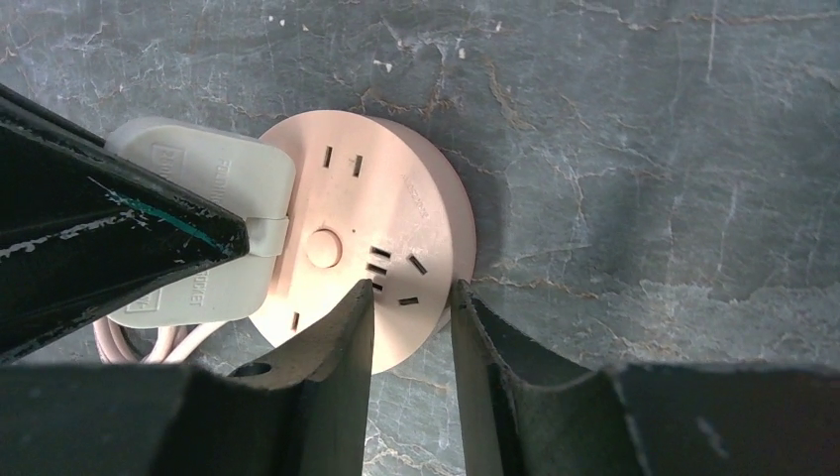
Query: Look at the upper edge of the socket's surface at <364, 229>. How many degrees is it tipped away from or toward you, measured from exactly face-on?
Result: toward by 5 degrees
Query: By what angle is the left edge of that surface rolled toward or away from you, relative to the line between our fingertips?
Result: away by 21 degrees
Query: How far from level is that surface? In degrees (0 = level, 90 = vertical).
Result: 3 degrees
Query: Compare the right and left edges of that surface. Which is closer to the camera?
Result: right
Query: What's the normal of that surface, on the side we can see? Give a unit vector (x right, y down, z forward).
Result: x=-0.35, y=0.09, z=-0.93
